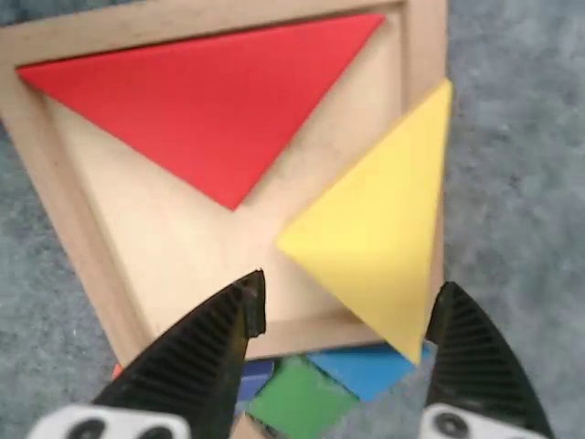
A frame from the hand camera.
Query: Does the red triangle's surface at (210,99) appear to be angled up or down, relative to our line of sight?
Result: Down
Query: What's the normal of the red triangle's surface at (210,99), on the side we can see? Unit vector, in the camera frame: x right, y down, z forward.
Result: x=0.05, y=0.43, z=-0.90
